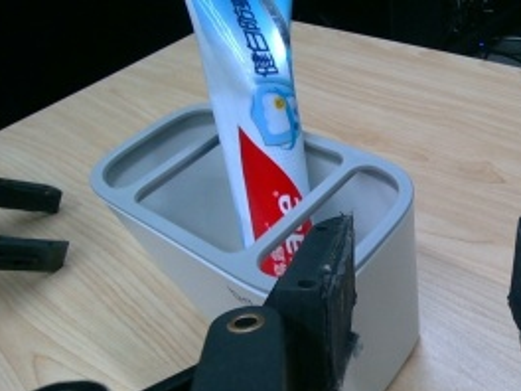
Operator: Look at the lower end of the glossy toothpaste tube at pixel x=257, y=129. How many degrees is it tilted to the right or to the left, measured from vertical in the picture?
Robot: To the right by 9 degrees.
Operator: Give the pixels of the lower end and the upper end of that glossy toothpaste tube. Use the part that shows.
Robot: x=275, y=241 and x=236, y=0
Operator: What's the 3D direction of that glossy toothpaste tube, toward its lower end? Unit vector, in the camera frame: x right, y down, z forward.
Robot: (0.14, 0.98, 0.15)
